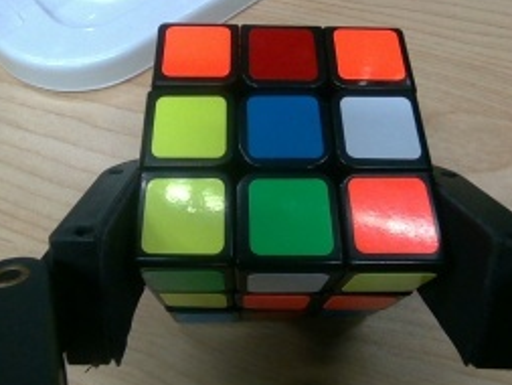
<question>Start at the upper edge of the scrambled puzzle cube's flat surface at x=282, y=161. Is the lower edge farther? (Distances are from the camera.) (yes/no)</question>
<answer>No.</answer>
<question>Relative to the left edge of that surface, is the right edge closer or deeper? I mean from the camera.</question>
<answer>Deeper.</answer>
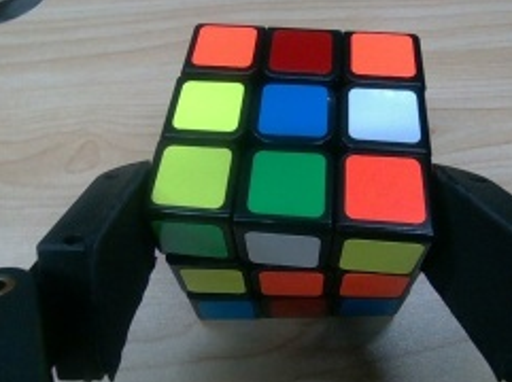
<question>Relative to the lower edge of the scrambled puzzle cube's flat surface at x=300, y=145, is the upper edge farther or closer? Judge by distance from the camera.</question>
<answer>Farther.</answer>
